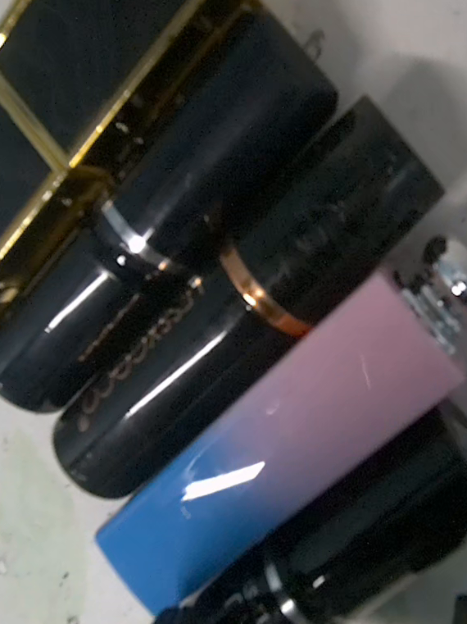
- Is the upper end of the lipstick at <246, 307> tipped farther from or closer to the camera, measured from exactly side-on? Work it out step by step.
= Ends: upper <406, 142>; lower <76, 483>
Axis, lower to upper (right, down, forward): [0.67, -0.66, -0.35]
Result: closer
